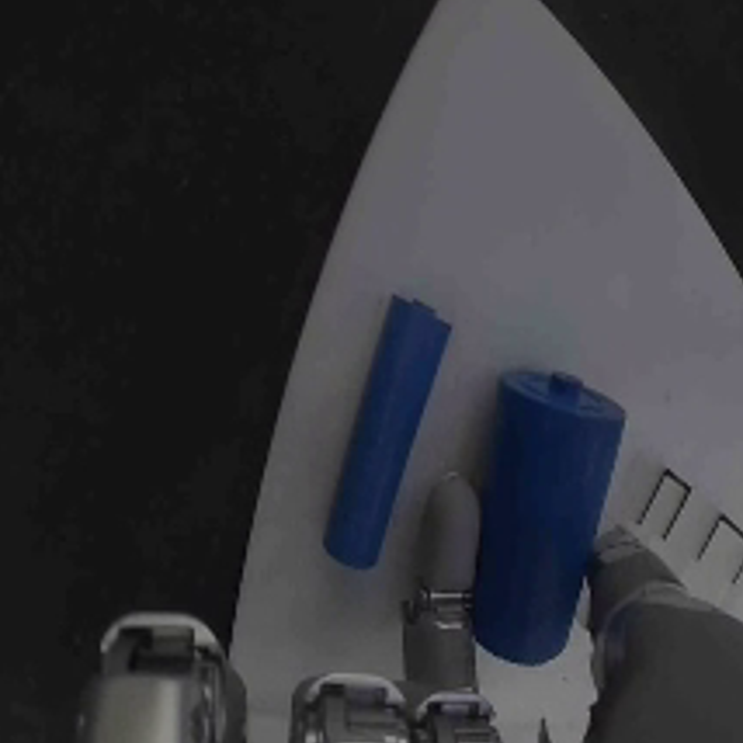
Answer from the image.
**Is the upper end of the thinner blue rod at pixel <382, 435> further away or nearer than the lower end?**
Nearer

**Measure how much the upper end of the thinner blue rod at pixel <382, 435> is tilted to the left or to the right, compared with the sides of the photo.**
Right by 16°

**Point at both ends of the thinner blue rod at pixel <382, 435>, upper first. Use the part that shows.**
<423, 304> and <347, 567>

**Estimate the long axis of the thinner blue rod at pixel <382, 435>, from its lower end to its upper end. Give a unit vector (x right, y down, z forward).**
x=0.33, y=-0.94, z=-0.10

